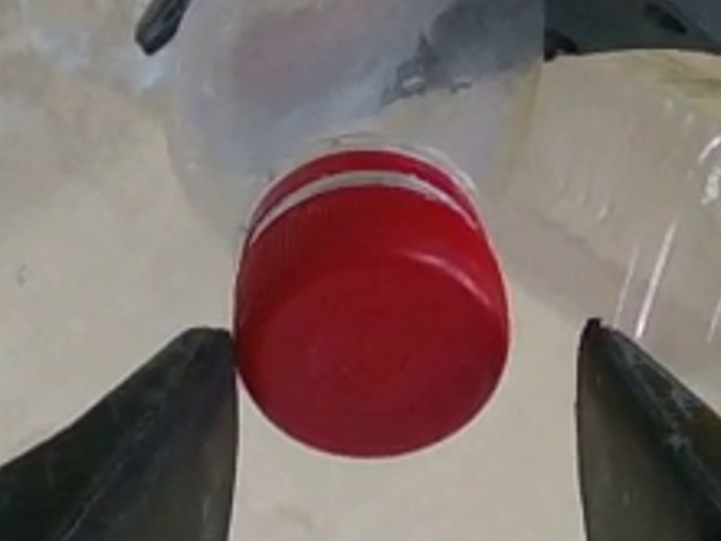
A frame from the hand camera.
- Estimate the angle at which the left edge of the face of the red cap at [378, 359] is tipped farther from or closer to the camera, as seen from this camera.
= Closer by 8°
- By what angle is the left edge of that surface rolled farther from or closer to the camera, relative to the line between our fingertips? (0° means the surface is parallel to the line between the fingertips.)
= Closer by 8°
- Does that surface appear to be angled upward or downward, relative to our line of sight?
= Down
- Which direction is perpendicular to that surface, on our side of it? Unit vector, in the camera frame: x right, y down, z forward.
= (0.10, 0.51, -0.85)
